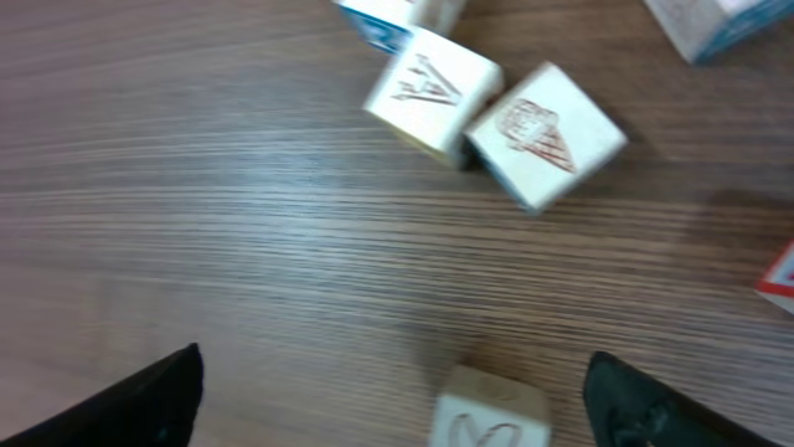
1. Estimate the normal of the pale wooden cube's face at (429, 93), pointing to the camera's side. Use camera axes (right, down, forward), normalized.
[-0.31, -0.07, -0.95]
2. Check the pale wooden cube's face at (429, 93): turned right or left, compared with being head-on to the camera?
Left.
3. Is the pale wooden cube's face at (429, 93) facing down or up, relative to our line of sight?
Up.
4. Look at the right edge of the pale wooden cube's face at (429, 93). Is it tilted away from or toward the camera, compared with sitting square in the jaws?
Toward.
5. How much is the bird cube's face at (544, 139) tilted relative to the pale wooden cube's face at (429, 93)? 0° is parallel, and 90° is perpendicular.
2 deg.
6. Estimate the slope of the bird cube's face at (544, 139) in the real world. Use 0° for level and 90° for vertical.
1 deg.
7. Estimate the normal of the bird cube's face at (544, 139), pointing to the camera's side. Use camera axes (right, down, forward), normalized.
[-0.29, -0.07, -0.96]
